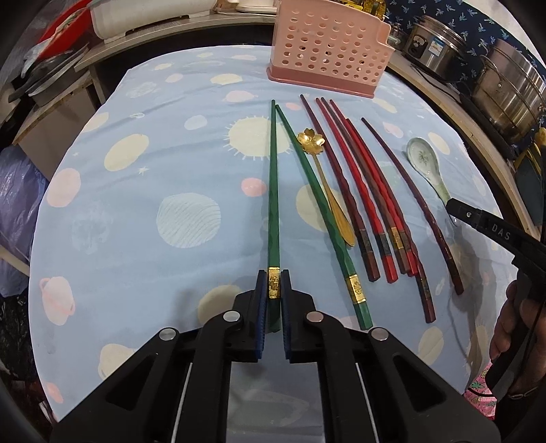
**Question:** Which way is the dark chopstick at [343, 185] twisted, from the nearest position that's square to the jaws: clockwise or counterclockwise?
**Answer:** CCW

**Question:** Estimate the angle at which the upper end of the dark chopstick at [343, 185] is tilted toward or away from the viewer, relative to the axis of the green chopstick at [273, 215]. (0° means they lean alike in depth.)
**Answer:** Toward by 6°

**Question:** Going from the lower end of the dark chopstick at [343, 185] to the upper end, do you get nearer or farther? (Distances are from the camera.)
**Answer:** Farther

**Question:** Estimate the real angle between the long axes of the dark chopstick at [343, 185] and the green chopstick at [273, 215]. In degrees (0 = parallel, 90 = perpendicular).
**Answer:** 9°

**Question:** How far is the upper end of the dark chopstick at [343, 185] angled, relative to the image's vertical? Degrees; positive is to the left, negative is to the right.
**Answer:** 22

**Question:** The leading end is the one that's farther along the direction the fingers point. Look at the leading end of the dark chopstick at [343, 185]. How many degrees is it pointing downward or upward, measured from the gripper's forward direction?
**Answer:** Up by 47°

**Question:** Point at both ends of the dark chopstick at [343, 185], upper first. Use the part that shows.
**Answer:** [301, 94] and [374, 281]

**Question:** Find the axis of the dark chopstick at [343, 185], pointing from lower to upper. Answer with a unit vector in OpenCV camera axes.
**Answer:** [-0.15, -0.88, 0.45]

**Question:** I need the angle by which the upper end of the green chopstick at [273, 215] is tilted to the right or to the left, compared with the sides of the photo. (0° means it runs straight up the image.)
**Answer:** 0°

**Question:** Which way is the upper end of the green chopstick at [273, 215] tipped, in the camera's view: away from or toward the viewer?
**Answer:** Away

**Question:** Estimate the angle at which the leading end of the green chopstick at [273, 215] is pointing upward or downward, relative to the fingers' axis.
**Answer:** Up by 45°

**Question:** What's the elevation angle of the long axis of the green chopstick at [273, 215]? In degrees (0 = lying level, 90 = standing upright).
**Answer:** 2°

